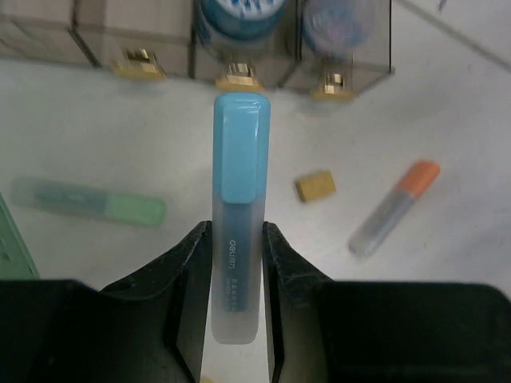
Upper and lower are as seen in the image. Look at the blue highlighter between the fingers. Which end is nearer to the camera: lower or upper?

upper

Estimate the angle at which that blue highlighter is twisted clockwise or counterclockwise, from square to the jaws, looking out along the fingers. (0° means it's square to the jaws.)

CW by 2 degrees

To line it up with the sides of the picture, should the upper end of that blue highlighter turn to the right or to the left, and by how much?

turn it left by 1 degree

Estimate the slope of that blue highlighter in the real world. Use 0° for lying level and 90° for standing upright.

14 degrees

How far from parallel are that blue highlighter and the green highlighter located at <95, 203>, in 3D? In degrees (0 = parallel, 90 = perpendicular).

81 degrees

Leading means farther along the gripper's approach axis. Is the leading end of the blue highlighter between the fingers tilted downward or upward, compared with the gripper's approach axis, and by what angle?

up by 52 degrees

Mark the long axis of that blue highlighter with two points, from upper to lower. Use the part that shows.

<240, 93> and <234, 344>

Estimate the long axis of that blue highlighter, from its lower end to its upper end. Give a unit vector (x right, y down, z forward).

x=0.04, y=-0.98, z=-0.21

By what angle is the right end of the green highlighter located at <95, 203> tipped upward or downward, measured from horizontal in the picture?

down by 10 degrees

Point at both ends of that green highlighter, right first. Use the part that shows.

<165, 215> and <11, 188>

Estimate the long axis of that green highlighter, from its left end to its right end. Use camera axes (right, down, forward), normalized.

x=0.98, y=0.18, z=0.09

